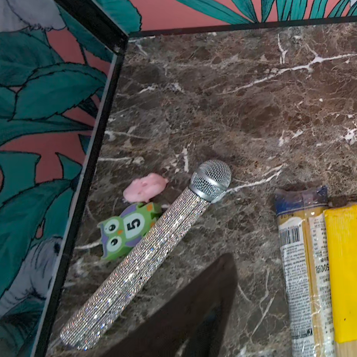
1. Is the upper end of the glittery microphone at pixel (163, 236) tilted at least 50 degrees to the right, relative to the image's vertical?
no
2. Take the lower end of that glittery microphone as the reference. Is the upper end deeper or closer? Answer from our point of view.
closer
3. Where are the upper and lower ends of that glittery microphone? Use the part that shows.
(224, 163) and (72, 346)
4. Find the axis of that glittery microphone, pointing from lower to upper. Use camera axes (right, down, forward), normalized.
x=0.60, y=-0.78, z=-0.17
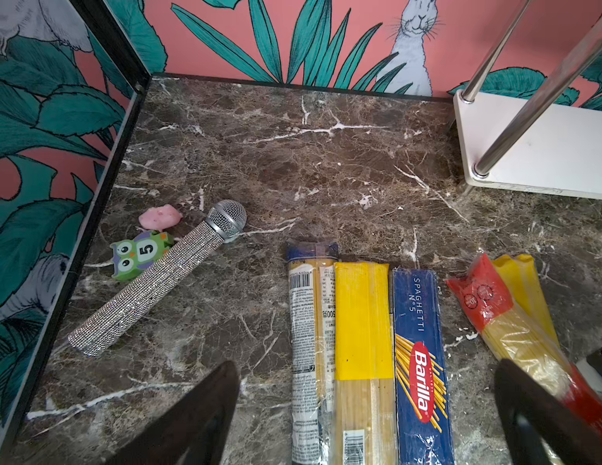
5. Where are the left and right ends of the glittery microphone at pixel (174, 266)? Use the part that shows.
(80, 351) and (242, 206)
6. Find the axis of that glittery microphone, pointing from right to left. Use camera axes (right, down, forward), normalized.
x=-0.69, y=0.70, z=-0.18
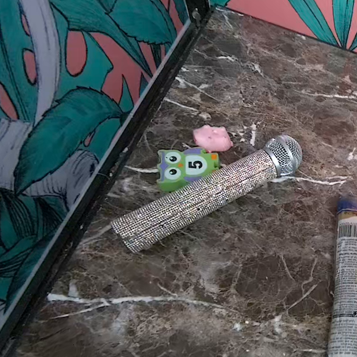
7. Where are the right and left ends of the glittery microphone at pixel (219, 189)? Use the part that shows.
(300, 147) and (120, 240)
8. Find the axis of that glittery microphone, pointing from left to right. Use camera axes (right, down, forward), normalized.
x=0.87, y=-0.48, z=0.06
